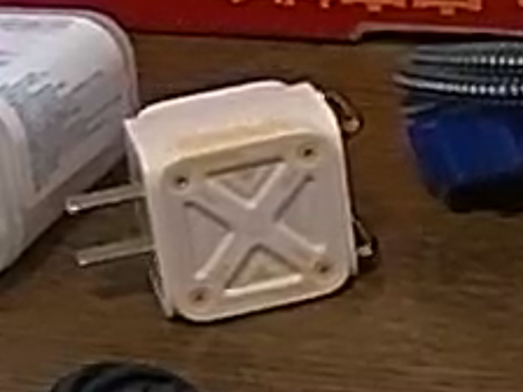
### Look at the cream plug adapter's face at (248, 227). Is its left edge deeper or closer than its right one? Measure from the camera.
closer

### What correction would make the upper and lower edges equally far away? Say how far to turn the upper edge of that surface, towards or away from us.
turn it 24° away from us

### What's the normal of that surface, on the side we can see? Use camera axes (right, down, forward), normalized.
(0.21, 0.38, -0.90)

